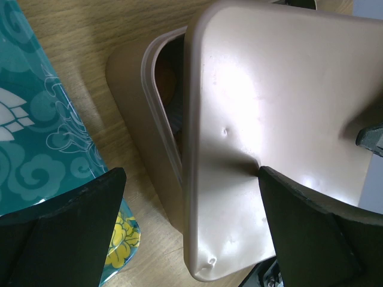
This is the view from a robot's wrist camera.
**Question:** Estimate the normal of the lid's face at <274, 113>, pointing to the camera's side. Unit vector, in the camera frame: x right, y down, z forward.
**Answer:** (0.39, 0.31, -0.87)

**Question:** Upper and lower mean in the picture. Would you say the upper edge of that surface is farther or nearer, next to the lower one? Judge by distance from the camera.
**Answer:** Nearer.

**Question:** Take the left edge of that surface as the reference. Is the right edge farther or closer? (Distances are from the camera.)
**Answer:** Farther.

